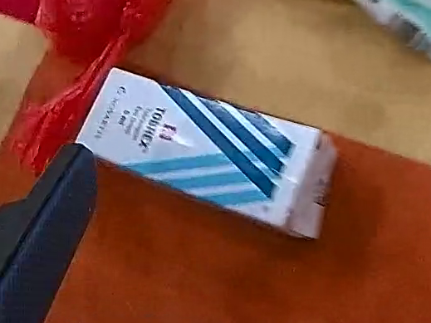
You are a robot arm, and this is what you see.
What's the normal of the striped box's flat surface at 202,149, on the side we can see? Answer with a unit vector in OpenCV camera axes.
x=-0.31, y=-0.22, z=-0.92
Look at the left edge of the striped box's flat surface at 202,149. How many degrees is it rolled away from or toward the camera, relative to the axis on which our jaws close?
13 degrees away
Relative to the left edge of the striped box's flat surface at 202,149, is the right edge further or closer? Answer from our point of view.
closer
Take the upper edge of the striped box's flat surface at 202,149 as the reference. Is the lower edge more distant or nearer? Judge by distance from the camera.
nearer
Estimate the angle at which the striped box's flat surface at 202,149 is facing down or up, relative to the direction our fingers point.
44 degrees up
